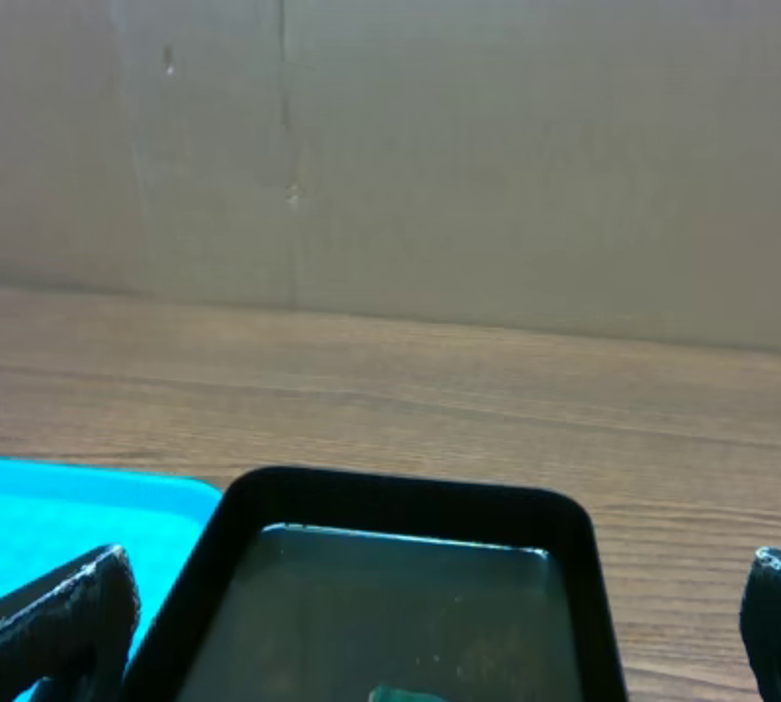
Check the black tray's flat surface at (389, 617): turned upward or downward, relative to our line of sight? up
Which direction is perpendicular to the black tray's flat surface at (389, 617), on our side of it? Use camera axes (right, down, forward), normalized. x=0.03, y=-0.88, z=-0.47
